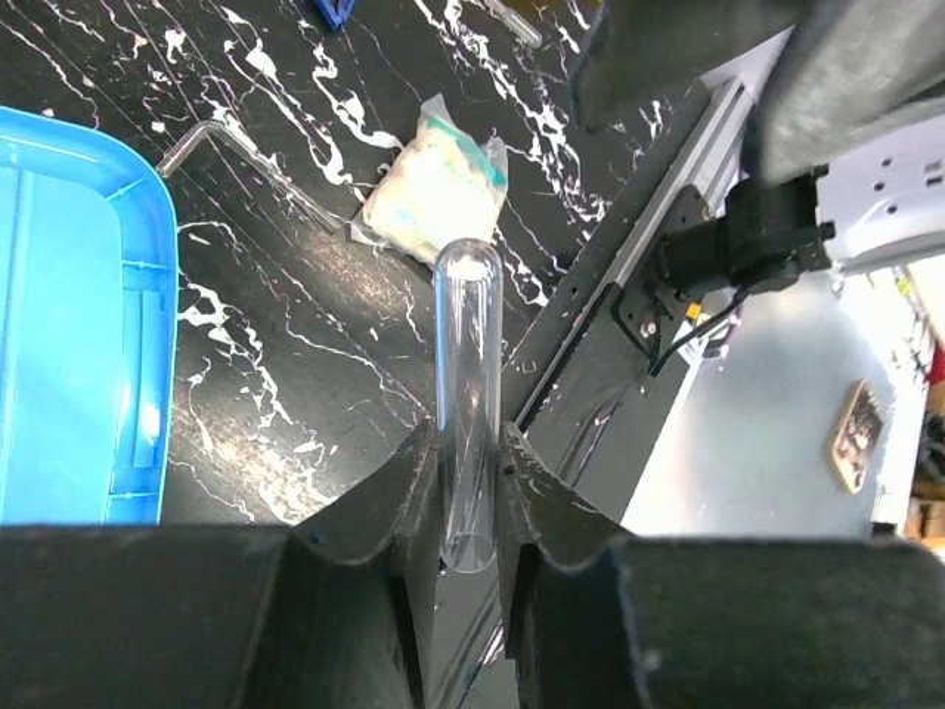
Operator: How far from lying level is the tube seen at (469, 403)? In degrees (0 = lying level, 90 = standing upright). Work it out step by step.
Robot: Ends: upper (470, 240); lower (469, 572)
Axis, lower to upper (right, down, forward): x=0.00, y=-0.91, z=-0.42
Up: x=0.56, y=-0.16, z=-0.82
Result: 29°.
